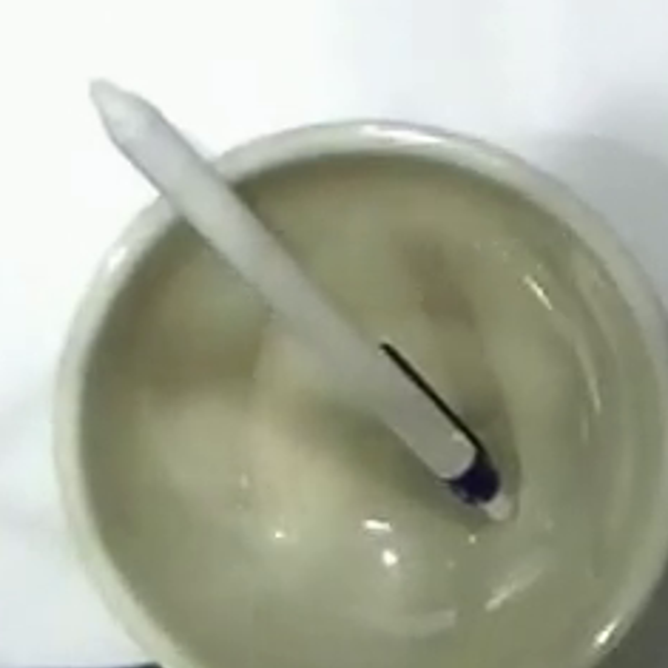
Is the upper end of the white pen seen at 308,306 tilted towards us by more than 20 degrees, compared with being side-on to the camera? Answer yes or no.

yes

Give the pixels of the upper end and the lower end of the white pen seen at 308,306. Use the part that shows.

93,85 and 509,513

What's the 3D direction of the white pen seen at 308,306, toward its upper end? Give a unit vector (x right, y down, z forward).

[-0.57, -0.57, -0.59]

